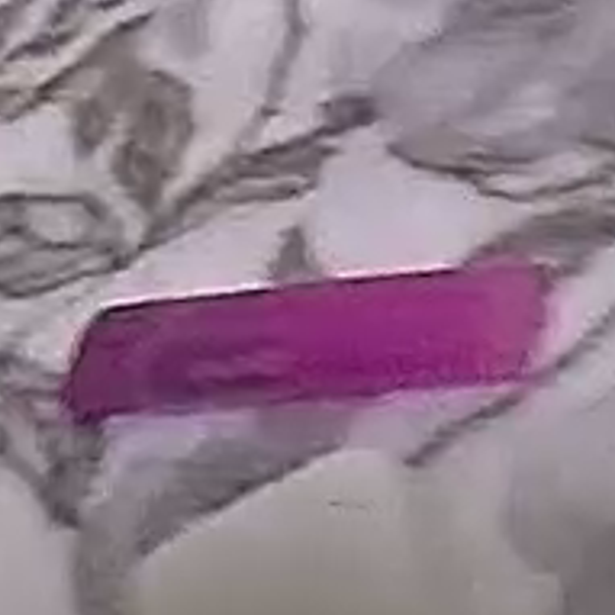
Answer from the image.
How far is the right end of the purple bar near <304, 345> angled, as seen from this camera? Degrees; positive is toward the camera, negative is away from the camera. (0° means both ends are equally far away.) 30
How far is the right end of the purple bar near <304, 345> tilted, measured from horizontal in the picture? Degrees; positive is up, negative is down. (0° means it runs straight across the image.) 6
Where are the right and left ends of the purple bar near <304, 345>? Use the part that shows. <552, 322> and <58, 377>
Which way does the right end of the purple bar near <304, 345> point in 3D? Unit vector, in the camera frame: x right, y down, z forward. (0.87, -0.06, -0.50)
